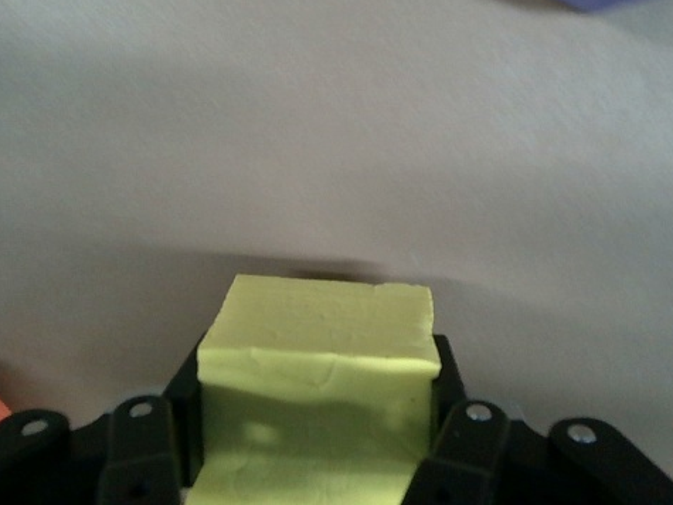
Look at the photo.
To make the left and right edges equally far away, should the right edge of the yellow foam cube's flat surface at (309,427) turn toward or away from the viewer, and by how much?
Turn it 5° away from the viewer
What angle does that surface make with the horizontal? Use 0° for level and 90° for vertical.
8°
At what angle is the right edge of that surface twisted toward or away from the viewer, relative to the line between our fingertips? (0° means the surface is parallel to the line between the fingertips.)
1° away
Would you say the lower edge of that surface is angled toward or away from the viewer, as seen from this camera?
Away
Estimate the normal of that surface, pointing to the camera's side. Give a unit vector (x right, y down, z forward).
(-0.03, 0.17, -0.98)
